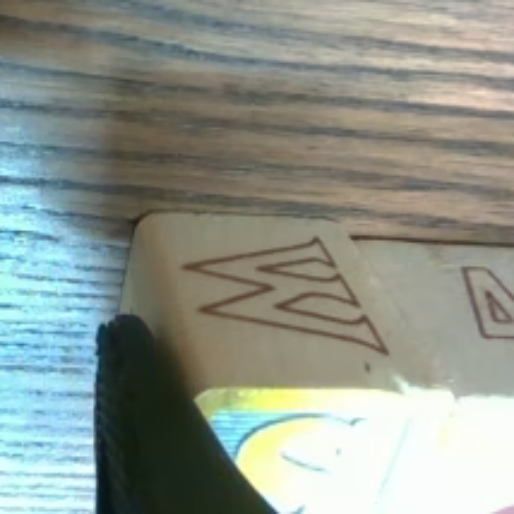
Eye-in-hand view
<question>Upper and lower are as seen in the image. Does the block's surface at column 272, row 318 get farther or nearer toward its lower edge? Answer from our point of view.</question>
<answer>Nearer.</answer>
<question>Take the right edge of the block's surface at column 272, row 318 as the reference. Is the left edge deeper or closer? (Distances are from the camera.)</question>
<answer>Closer.</answer>
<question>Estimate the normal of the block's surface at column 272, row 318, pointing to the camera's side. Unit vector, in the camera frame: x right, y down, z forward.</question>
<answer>[0.24, -0.78, -0.57]</answer>
